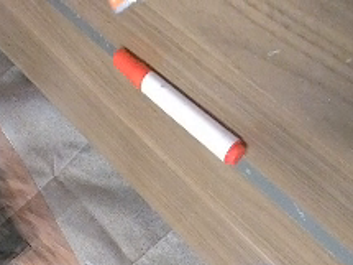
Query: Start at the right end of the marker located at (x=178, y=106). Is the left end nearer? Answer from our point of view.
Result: no
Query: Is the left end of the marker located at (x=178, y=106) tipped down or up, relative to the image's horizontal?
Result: up
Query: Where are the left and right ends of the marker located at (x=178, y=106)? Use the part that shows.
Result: (x=114, y=53) and (x=240, y=158)
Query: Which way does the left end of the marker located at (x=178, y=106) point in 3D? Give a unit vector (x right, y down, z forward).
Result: [-0.69, -0.54, 0.48]
